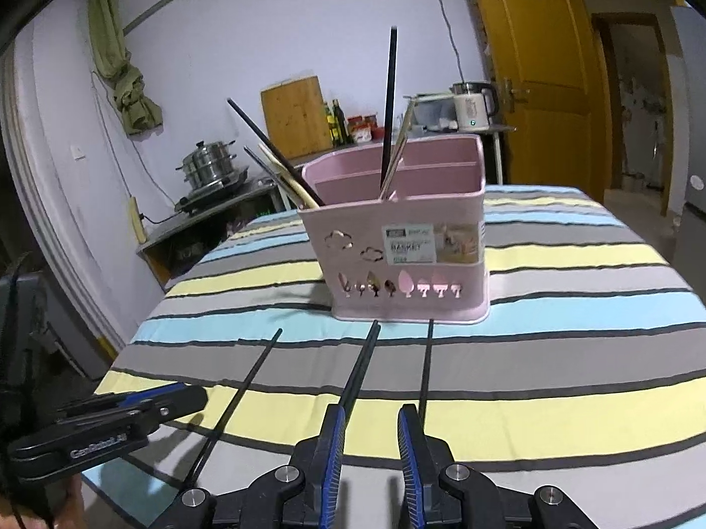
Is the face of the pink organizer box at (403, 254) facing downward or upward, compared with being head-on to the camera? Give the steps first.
Normal (right, down, forward): (-0.33, 0.54, -0.77)
Result: Downward.

